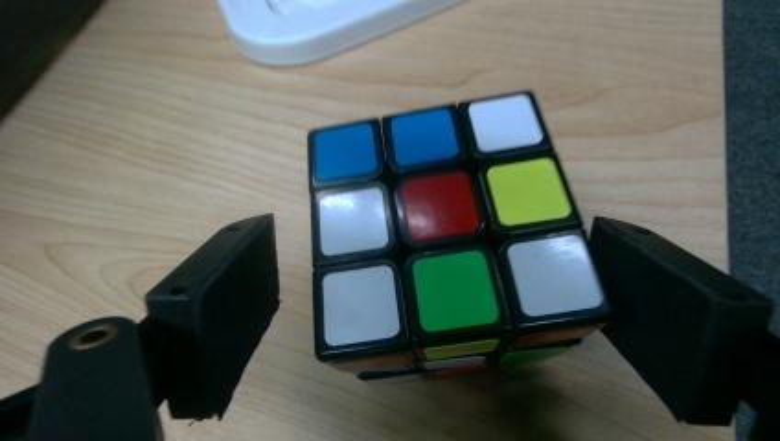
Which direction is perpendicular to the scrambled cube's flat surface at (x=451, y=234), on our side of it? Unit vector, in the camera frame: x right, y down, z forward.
(-0.06, -0.43, -0.90)
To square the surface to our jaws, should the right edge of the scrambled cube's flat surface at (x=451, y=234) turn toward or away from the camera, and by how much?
turn it away from the camera by 4 deg
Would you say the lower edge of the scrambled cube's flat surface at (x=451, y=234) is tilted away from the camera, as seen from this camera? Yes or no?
no
